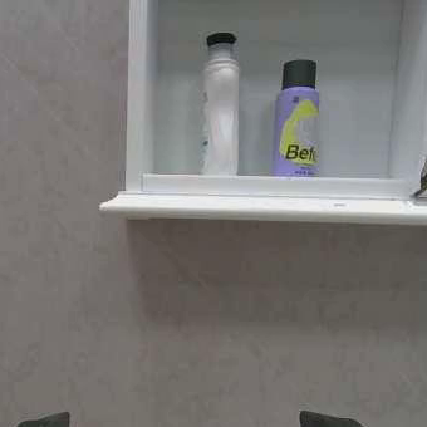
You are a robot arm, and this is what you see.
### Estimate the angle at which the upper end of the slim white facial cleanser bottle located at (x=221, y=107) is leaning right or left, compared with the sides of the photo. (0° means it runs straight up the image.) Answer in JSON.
{"direction": "right", "degrees": 1}

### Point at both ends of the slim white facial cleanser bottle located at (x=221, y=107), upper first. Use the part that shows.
(x=222, y=33) and (x=219, y=175)

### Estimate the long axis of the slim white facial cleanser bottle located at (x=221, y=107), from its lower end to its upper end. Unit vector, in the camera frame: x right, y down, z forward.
[0.02, -1.00, 0.06]

